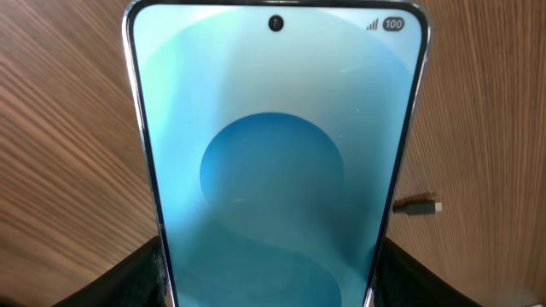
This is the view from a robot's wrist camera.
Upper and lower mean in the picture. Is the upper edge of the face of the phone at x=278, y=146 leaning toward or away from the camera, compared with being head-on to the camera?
toward
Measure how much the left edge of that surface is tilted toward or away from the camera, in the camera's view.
0°
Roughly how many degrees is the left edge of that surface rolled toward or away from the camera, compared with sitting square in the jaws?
away by 1°
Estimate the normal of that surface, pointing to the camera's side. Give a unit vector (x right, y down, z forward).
(-0.02, 0.36, -0.93)
